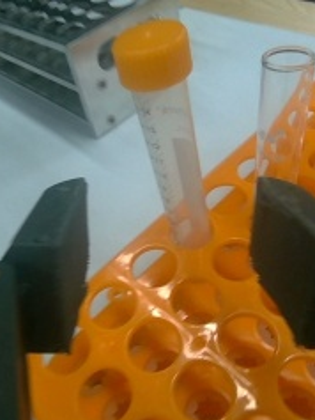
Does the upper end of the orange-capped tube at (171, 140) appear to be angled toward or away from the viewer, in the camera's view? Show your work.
Ends: upper (144, 23); lower (195, 247)
Axis, lower to upper (right, down, forward): [-0.20, -0.64, -0.74]
Result: toward the viewer
